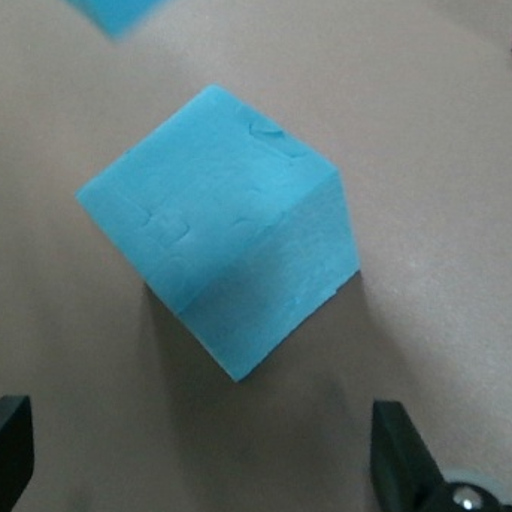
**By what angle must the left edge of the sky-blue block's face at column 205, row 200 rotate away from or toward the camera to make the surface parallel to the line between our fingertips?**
turn it 15 deg toward the camera

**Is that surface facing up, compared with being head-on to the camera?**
yes

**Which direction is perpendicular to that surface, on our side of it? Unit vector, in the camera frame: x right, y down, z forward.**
(-0.24, -0.46, -0.86)

